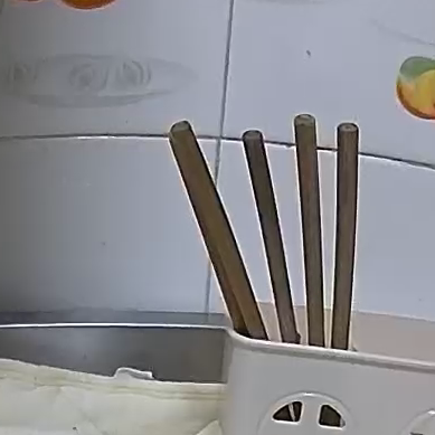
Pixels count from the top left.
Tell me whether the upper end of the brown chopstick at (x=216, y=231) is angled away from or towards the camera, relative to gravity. towards the camera
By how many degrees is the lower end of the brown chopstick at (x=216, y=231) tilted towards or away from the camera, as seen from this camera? 31° away from the camera
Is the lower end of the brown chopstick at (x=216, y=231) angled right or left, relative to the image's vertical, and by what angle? 19° right
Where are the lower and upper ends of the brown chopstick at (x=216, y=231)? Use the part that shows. (x=254, y=341) and (x=176, y=122)
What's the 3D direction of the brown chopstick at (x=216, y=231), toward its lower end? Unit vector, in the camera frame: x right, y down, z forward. (0.28, 0.83, 0.49)
